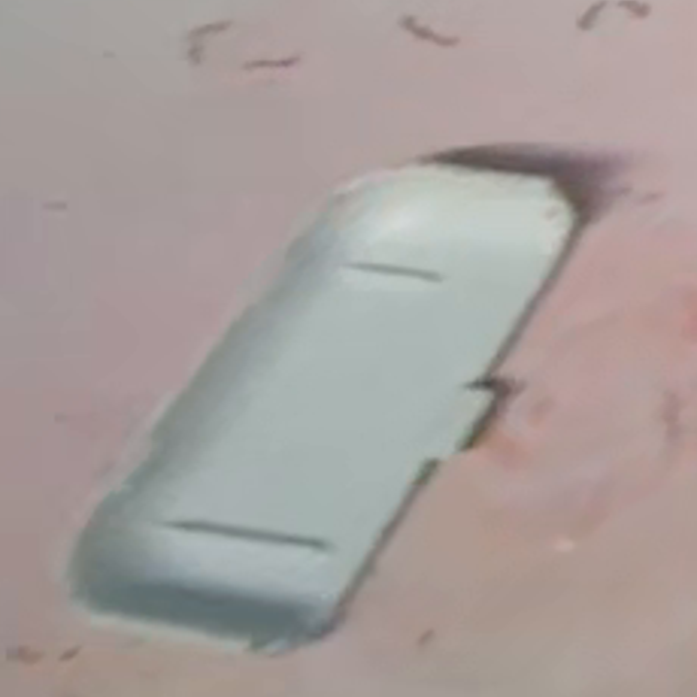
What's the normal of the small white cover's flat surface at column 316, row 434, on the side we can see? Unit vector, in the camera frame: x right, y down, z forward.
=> [-0.50, -0.45, -0.74]
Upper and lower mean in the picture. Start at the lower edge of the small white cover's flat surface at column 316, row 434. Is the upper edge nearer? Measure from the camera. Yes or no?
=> no
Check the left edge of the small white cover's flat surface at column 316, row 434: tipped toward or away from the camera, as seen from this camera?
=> away
